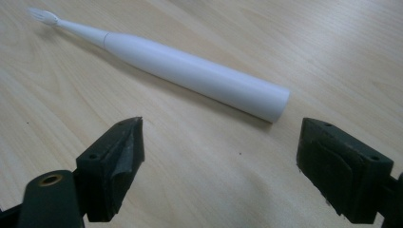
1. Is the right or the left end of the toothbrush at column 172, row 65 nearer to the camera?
Right.
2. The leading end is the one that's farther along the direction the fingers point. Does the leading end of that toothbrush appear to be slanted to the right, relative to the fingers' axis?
No.
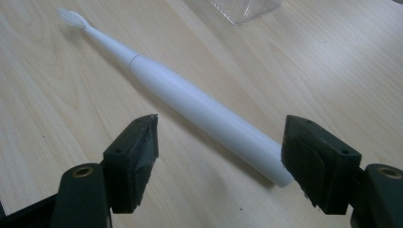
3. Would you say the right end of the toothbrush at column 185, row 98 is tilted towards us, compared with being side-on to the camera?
Yes.
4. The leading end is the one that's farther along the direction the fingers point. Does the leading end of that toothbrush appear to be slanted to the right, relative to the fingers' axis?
No.
